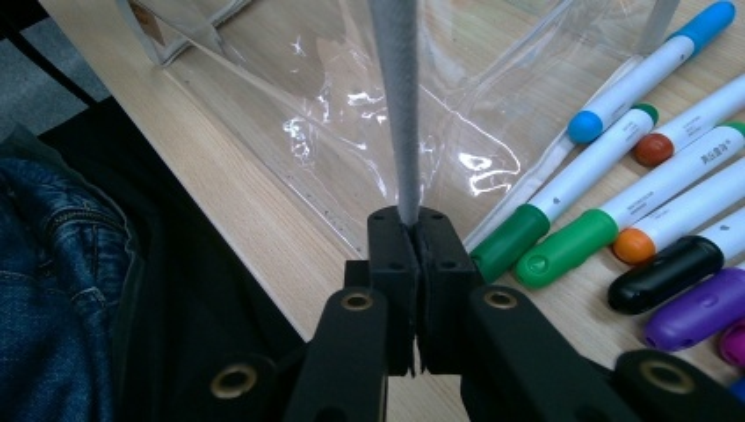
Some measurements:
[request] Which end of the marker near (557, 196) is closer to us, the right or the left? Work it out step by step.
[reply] Ends: right (652, 107); left (478, 270)
Axis, left to right (right, down, forward): (0.76, -0.60, 0.24)
Result: left
